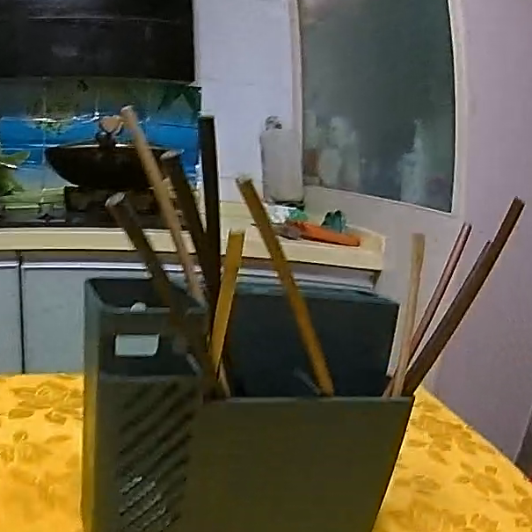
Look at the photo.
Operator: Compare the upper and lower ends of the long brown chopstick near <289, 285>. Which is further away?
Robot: The lower end.
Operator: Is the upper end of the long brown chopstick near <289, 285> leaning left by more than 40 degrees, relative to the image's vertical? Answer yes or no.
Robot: No.
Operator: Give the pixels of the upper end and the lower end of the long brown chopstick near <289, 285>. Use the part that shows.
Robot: <241, 176> and <329, 397>
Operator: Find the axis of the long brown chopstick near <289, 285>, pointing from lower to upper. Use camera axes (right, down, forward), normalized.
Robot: x=-0.32, y=-0.75, z=-0.58
